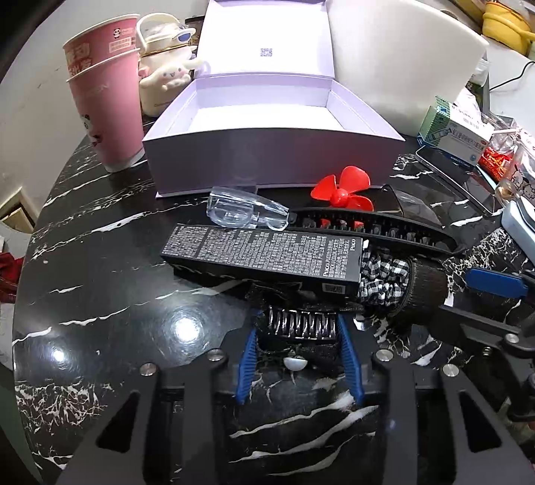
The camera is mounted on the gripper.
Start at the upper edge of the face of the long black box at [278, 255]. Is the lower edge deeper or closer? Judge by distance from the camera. Closer.
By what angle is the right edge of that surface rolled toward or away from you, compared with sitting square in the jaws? 8° toward me.
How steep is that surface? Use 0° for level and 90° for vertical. 14°.
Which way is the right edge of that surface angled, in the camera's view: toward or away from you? Toward me.
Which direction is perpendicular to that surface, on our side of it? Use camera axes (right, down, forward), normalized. x=-0.23, y=-0.59, z=-0.78
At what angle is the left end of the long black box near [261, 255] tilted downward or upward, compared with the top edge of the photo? 7° upward.
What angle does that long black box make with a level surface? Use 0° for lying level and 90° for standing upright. 14°.
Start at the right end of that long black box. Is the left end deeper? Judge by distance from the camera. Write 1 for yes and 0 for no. 1
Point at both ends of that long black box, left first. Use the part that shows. [162, 243] and [361, 267]
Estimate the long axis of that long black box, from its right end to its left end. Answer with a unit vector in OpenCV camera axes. x=-0.93, y=-0.09, z=0.34
